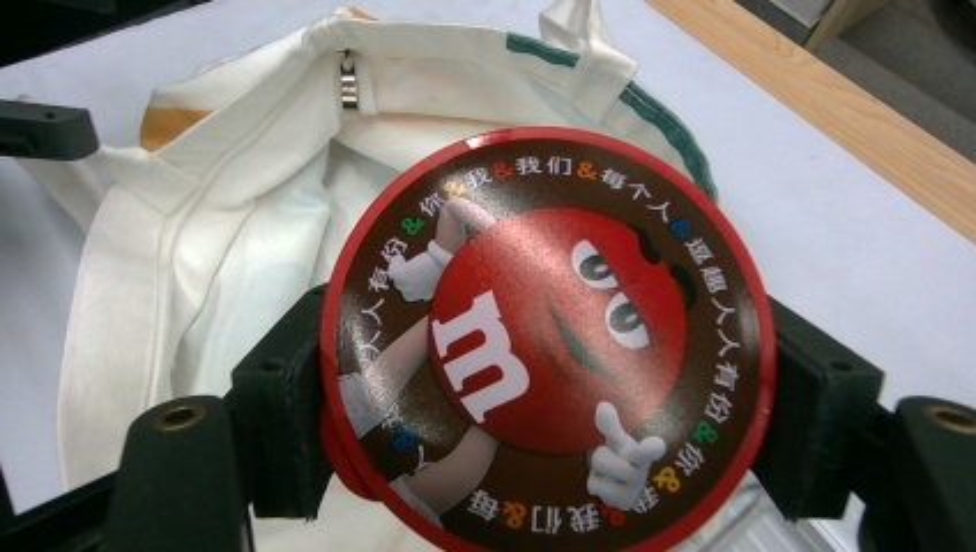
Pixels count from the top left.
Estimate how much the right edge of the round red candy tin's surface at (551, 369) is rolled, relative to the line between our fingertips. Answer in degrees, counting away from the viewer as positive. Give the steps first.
Normal (right, down, forward): (0.00, -0.18, -0.98)
Line between the fingertips: (1.00, 0.01, 0.01)
Result: -1
